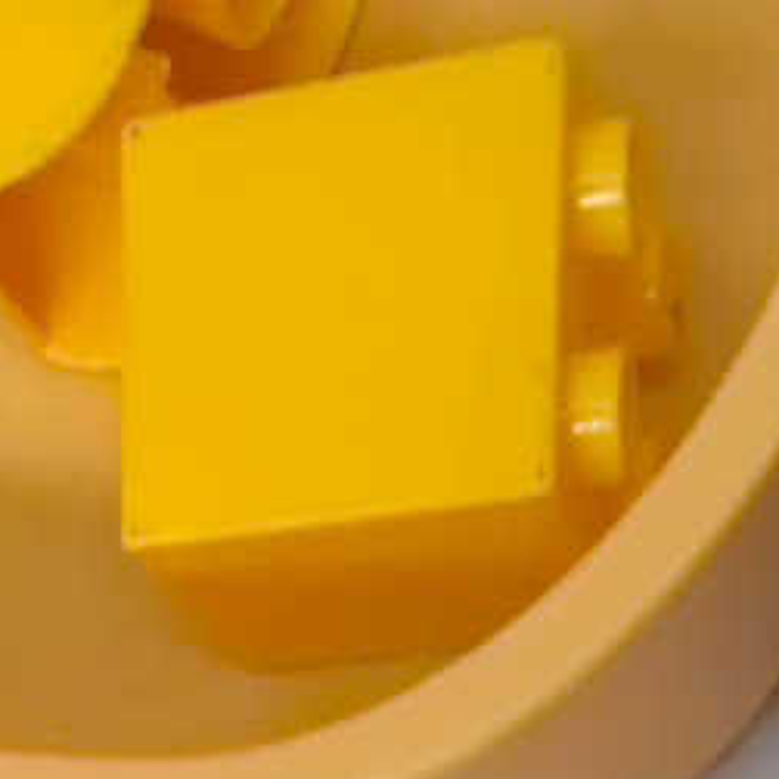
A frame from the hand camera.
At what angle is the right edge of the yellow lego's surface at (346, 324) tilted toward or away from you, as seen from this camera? Toward by 20 deg.
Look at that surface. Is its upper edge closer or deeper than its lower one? Deeper.
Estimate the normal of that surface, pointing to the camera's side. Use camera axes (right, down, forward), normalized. [-0.29, -0.37, -0.88]
